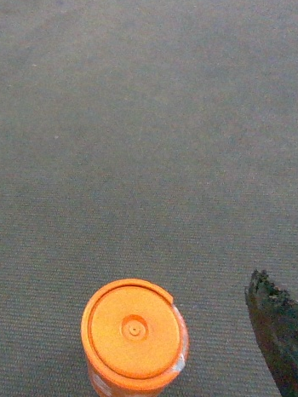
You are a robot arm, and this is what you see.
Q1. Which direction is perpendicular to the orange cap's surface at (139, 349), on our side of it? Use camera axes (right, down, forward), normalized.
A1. (0.11, -0.62, -0.78)

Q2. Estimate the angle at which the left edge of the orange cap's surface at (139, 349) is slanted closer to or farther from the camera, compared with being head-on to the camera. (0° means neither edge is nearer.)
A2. Closer by 6 degrees

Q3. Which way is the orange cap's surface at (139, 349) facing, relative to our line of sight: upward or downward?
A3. Up

